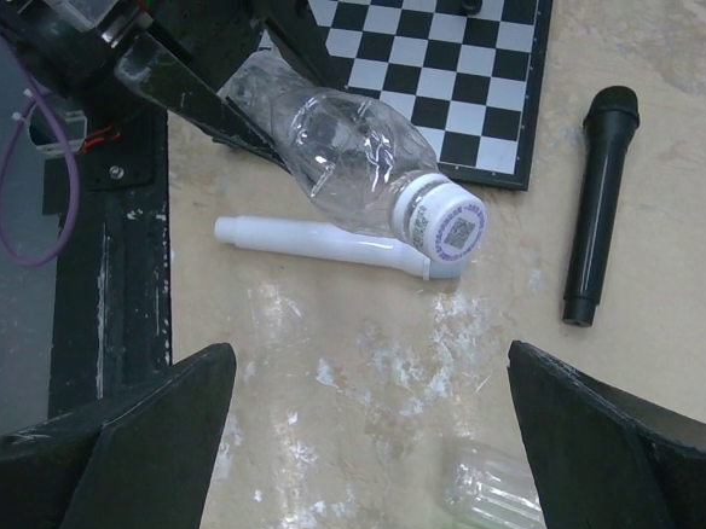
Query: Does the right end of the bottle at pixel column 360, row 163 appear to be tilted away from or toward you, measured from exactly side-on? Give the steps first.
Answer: Ends: right column 474, row 248; left column 235, row 69
Axis, left to right (right, down, forward): (0.59, 0.56, -0.58)
Result: Toward me
